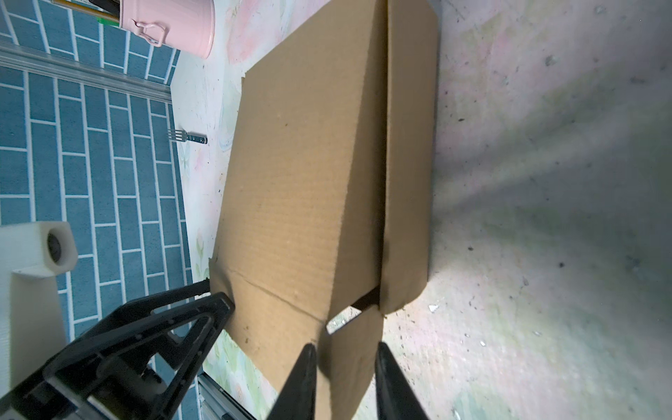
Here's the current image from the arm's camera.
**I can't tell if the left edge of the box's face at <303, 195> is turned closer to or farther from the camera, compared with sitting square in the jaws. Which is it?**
Farther.

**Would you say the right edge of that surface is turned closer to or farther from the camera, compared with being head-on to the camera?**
Closer.

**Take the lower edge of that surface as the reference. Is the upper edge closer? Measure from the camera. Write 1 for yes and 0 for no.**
0

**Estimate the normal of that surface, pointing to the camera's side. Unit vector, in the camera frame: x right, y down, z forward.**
x=-0.70, y=-0.19, z=-0.69

